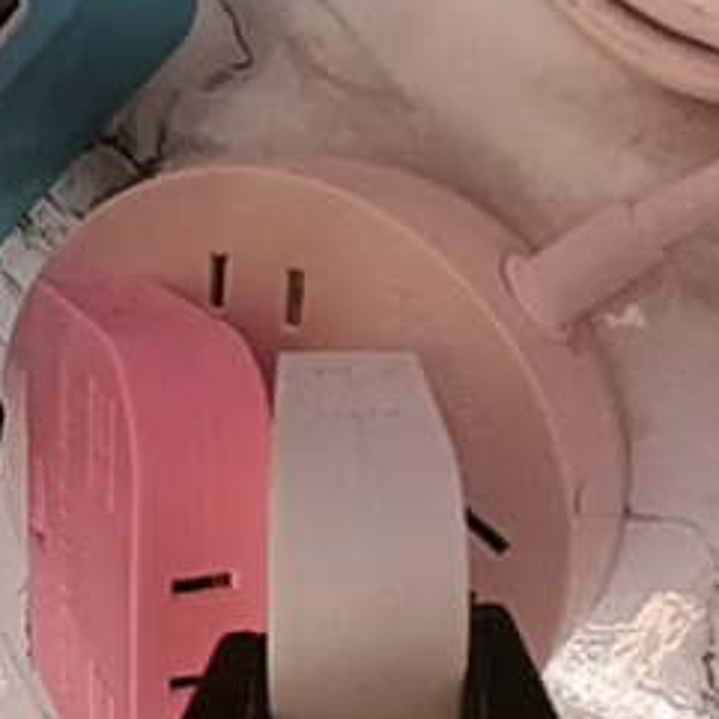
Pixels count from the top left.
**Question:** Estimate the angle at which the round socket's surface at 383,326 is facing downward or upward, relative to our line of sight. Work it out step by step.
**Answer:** Normal (right, down, forward): x=-0.46, y=0.12, z=-0.88
Result: Down by 6°.

